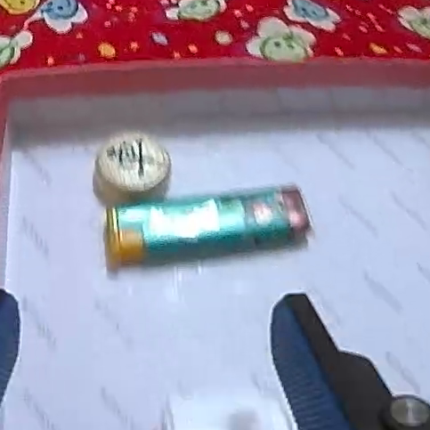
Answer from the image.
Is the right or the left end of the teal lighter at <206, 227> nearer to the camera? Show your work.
Ends: right <308, 214>; left <104, 238>
Axis, left to right (right, down, forward): [0.97, -0.11, 0.22]
Result: Left.

